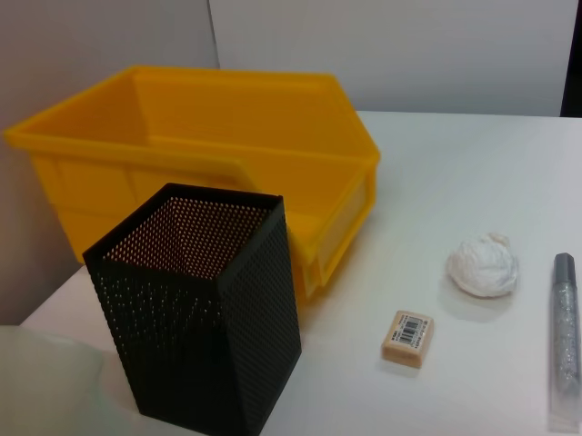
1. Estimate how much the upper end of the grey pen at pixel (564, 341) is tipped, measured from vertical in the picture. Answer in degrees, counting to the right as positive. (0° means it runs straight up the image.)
-1
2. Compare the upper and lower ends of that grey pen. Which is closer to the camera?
the lower end
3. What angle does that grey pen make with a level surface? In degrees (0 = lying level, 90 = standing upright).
4 deg
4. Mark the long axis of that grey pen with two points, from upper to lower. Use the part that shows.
(562, 252) and (565, 433)
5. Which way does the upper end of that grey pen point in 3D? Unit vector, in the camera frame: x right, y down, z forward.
x=0.34, y=-0.58, z=0.74
